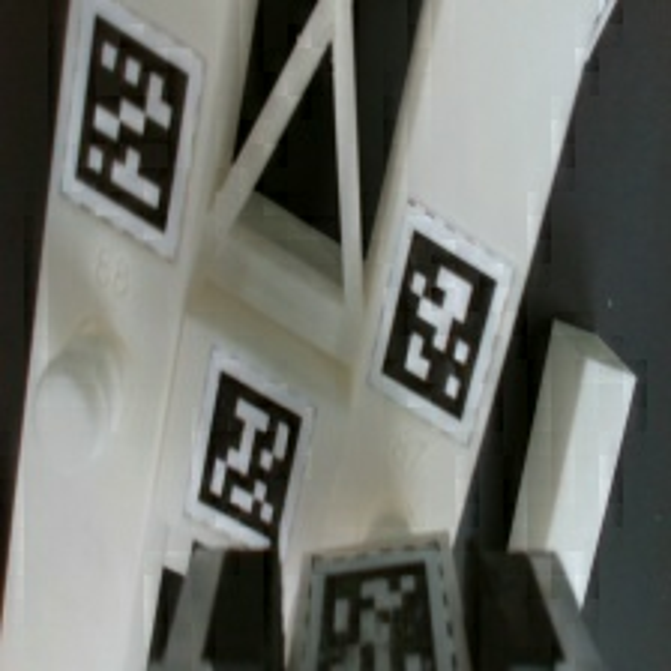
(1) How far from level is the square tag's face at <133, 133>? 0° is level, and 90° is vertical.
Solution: 1°
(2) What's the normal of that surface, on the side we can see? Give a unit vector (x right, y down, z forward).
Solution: [-0.01, 0.29, -0.96]
